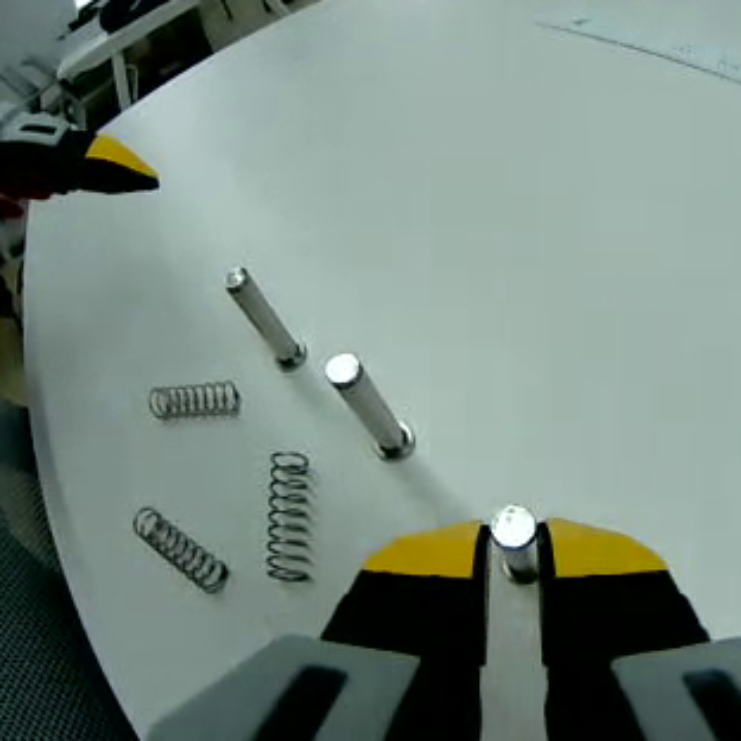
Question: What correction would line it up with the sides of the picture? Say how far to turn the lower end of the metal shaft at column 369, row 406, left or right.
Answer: Turn it left by 36°

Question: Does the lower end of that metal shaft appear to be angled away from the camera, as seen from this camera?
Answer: Yes

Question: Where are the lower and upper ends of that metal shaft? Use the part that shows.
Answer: column 406, row 455 and column 334, row 357

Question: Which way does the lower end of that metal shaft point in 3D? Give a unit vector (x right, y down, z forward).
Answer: [0.33, 0.52, 0.79]

